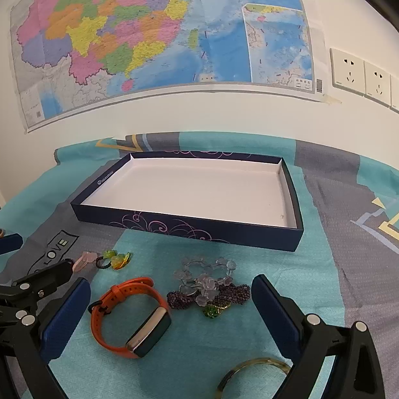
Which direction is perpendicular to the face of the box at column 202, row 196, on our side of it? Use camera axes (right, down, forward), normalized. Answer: (-0.05, -0.82, -0.57)
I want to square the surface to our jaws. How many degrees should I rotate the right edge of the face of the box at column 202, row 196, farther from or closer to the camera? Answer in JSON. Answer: {"turn": "farther", "degrees": 8}
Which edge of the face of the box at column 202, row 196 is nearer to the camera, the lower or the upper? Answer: lower
